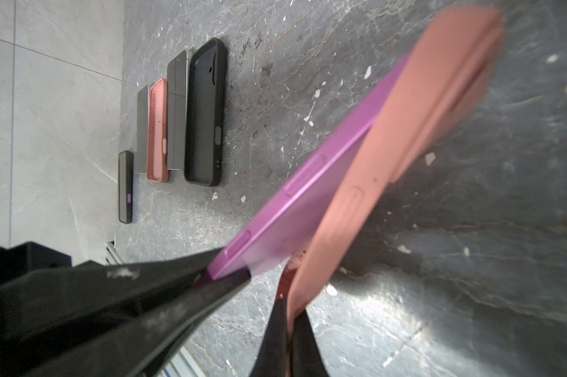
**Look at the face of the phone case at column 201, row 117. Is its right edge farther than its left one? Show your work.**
Normal (right, down, forward): (-0.66, -0.01, -0.75)
Result: no

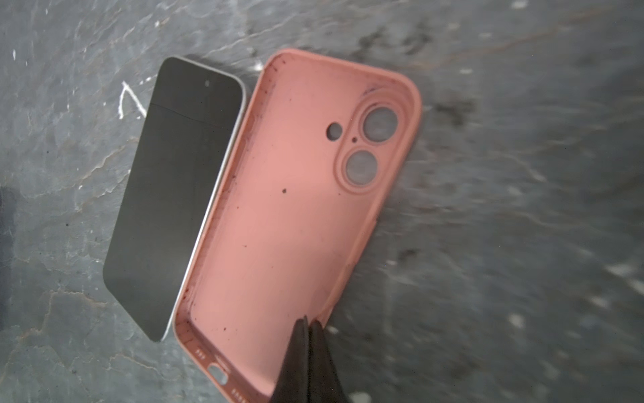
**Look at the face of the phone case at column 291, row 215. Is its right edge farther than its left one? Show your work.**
Normal (right, down, forward): (-0.32, -0.03, -0.95)
Result: no

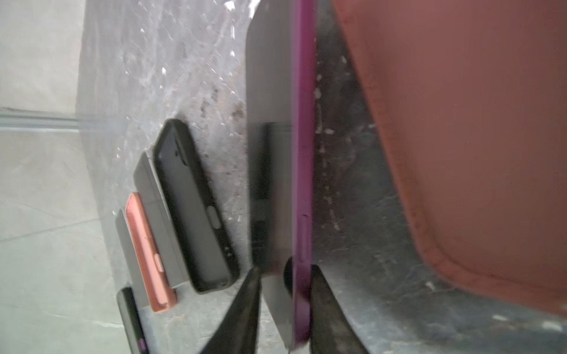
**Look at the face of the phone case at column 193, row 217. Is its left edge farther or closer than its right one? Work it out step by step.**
Normal (right, down, forward): (-0.59, 0.14, -0.80)
Result: farther

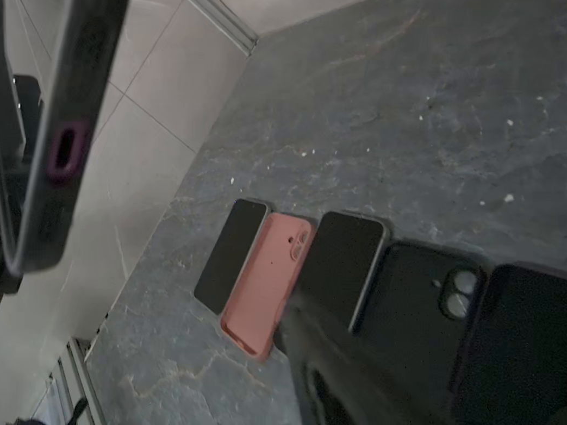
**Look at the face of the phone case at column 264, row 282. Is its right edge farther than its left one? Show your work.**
Normal (right, down, forward): (-0.60, -0.47, -0.65)
Result: no

